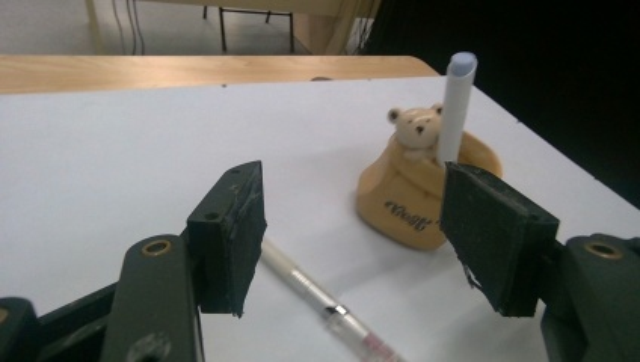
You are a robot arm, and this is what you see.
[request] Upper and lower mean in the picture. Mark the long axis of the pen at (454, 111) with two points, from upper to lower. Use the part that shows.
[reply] (465, 51) and (445, 167)
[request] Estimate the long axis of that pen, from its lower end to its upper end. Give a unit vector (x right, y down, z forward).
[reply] [-0.16, -0.65, -0.74]
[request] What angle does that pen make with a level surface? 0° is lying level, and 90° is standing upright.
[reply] 66 degrees
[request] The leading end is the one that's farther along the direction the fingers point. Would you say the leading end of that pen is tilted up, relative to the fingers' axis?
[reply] No
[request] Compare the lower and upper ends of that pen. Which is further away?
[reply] Lower
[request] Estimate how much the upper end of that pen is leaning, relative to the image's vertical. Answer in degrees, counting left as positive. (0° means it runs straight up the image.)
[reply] -10
